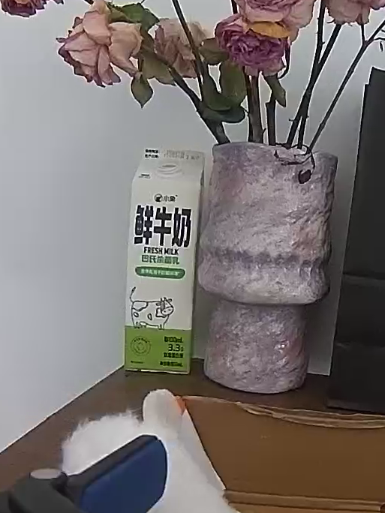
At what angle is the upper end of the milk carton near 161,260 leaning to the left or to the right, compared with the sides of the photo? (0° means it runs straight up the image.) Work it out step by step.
Ends: upper 174,149; lower 153,371
Result: to the right by 5°
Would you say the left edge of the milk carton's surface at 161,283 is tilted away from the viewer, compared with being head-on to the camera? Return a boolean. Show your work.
Normal (right, down, forward): x=-0.09, y=0.10, z=-0.99
Result: true
